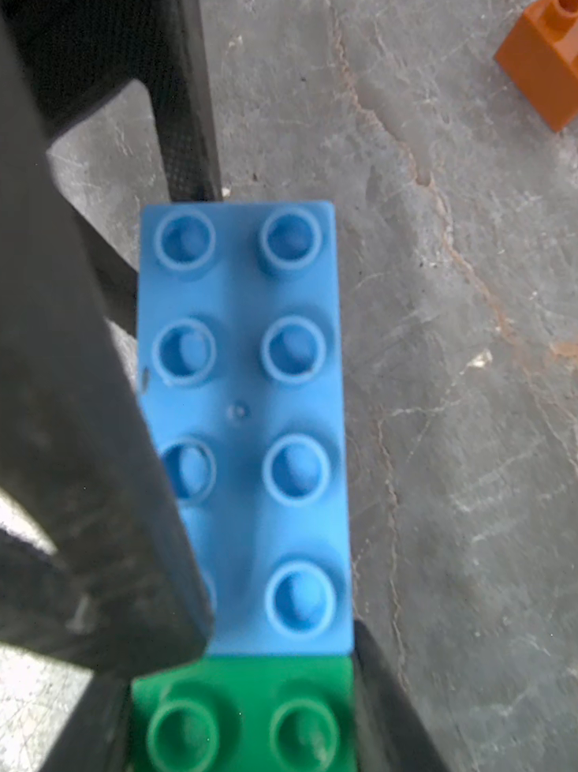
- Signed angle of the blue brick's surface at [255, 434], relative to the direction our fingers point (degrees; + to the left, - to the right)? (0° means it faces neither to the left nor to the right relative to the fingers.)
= 2
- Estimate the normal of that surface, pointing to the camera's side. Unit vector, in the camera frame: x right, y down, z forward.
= [0.06, -0.14, -0.99]
